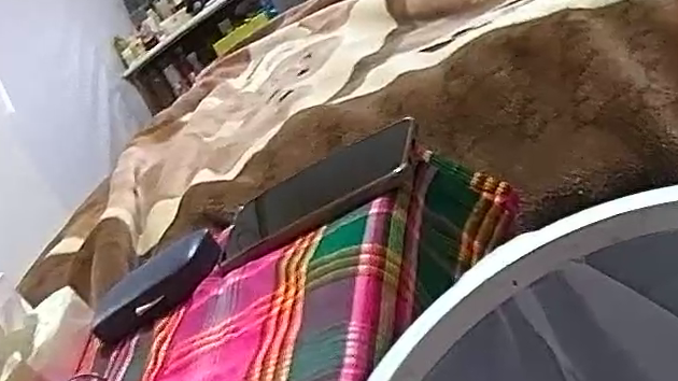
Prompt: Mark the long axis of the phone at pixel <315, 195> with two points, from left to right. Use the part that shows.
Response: <213, 255> and <422, 141>

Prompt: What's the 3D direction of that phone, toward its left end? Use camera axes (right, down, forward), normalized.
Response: [-0.84, 0.40, 0.38]

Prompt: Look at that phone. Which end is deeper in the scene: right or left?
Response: the left end

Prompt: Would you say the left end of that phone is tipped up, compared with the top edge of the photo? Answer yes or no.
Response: no

